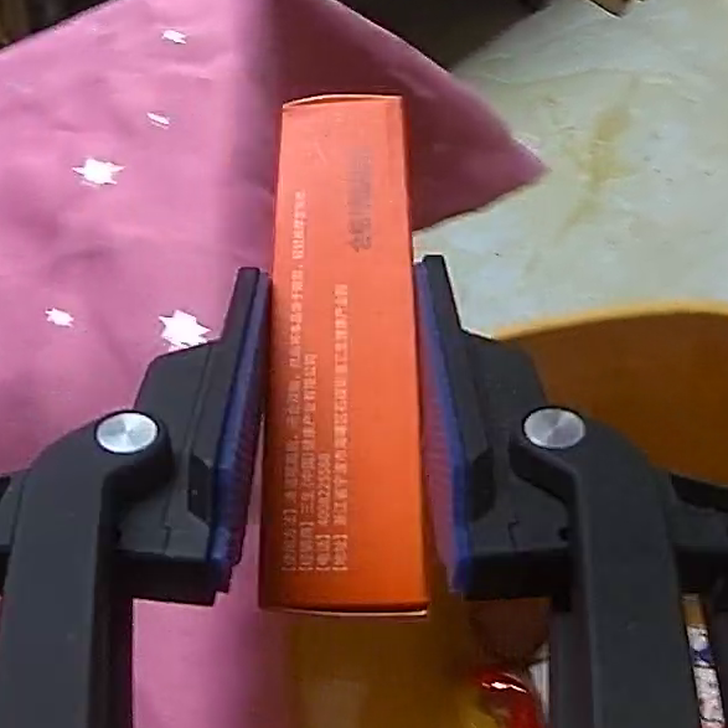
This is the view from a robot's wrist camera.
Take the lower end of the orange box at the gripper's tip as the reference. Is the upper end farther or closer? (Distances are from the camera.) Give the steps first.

Ends: upper [339, 96]; lower [340, 613]
Axis, lower to upper (right, down, forward): [-0.02, -0.91, 0.42]
Result: farther

